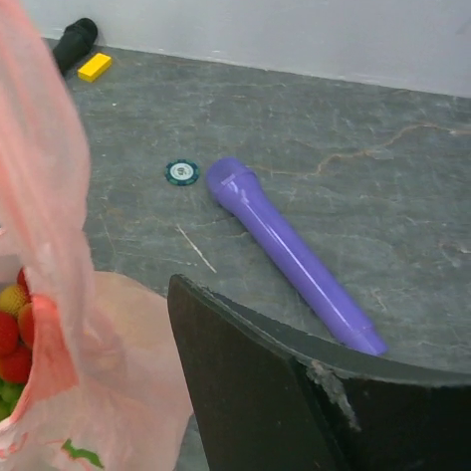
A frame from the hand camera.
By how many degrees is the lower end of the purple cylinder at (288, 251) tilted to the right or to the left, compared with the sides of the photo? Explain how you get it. Ends: lower (374, 357); upper (216, 162)
Result: right by 39°
